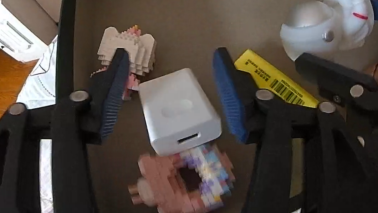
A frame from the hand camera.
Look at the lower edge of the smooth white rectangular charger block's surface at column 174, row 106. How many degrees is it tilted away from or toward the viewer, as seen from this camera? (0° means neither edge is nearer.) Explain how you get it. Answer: Normal (right, down, forward): (-0.19, -0.62, -0.76)
Result: 40 degrees toward the viewer
